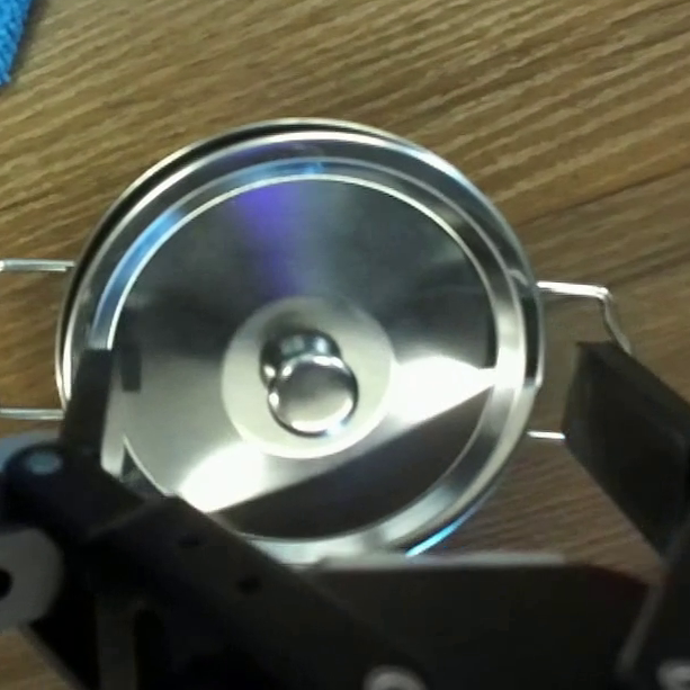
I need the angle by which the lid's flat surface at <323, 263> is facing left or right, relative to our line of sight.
9 degrees right.
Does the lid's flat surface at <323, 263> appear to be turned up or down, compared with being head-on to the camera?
Down.
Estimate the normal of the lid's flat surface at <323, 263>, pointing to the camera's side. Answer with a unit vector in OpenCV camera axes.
(0.17, 0.31, -0.94)
